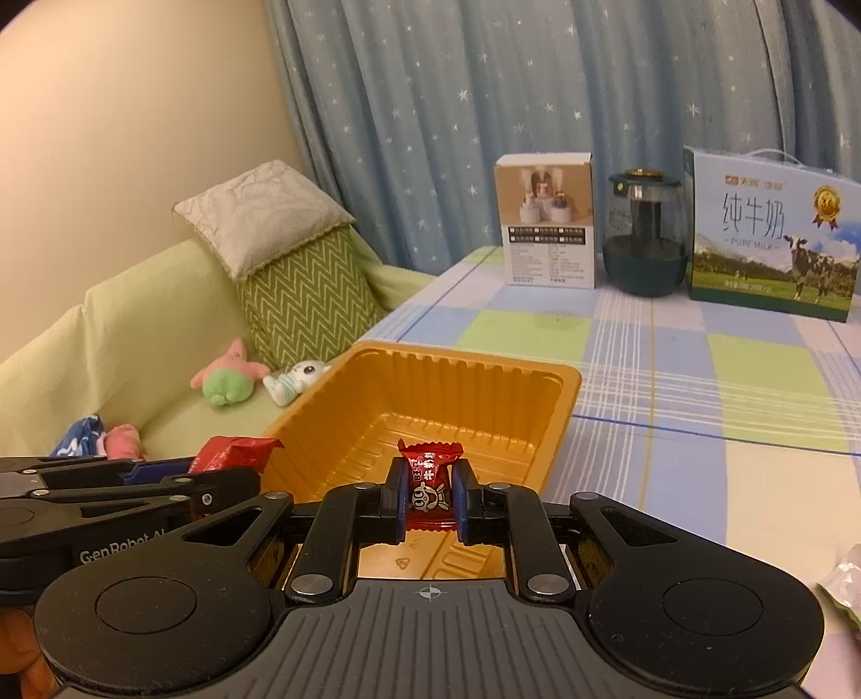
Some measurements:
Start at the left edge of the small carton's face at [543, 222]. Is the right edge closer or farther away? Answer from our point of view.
Closer
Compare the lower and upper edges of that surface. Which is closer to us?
The upper edge
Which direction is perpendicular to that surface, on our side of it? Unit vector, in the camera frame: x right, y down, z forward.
x=-0.42, y=0.51, z=-0.76
